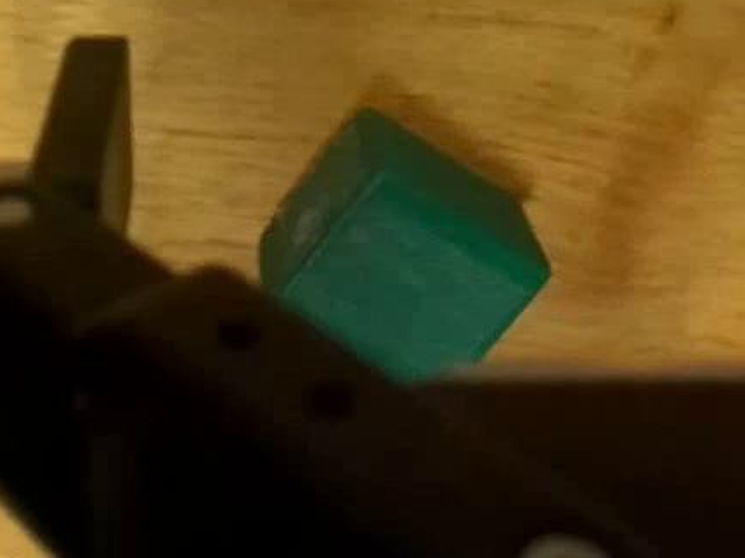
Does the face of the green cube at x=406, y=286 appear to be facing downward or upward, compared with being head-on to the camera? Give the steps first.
Normal (right, down, forward): x=0.04, y=0.46, z=-0.89
Result: downward
